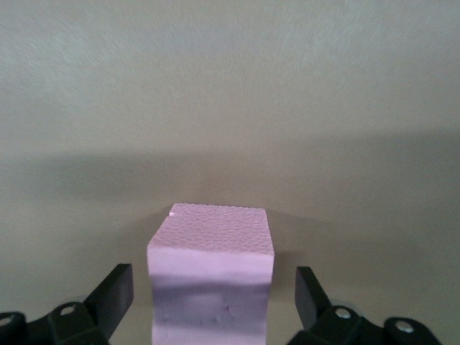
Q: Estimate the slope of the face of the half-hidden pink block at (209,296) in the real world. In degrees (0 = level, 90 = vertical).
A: 1 degree
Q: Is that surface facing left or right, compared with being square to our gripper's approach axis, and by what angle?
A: Left by 2 degrees
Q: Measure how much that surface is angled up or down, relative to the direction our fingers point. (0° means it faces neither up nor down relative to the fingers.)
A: Down by 11 degrees
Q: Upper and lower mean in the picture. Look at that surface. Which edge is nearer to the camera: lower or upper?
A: The upper edge
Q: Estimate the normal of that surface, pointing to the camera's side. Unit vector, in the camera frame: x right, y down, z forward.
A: (-0.04, 0.26, -0.97)
